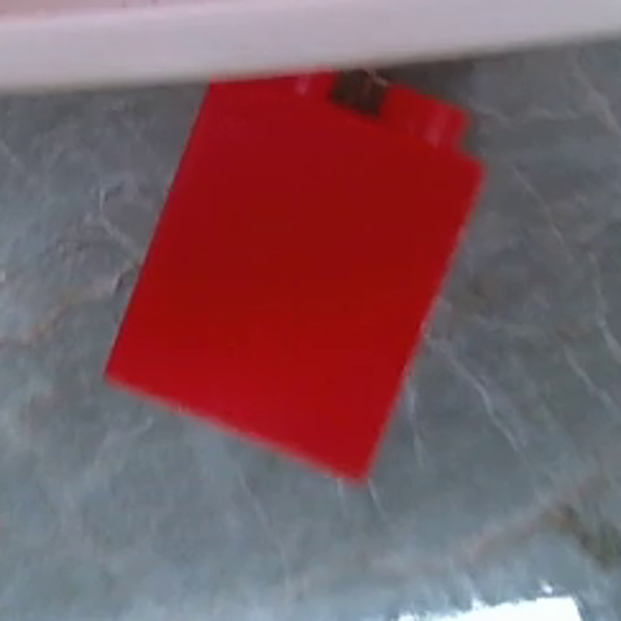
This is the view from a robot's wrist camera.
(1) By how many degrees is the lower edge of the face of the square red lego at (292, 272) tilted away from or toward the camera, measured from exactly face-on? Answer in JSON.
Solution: {"direction": "away", "degrees": 11}
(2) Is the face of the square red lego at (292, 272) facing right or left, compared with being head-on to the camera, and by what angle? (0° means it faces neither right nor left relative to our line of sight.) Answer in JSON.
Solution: {"direction": "left", "degrees": 5}
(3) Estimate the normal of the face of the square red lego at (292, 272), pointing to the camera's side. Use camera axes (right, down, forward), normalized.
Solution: (-0.08, 0.22, -0.97)
